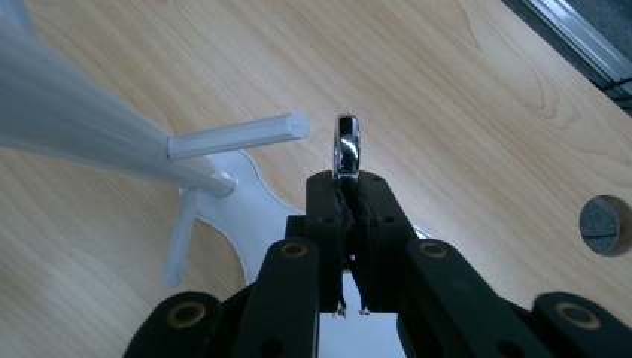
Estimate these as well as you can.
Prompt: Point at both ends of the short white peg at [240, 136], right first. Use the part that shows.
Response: [309, 124] and [166, 149]

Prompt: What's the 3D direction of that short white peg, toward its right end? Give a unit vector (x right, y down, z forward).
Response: [0.88, -0.07, -0.48]

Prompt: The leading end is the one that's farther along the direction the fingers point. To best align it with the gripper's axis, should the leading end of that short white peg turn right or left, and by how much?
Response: Turn it 63° right.

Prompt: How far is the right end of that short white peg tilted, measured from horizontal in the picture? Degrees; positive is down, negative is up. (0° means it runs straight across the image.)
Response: -10

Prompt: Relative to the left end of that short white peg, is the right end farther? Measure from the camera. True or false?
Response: False.

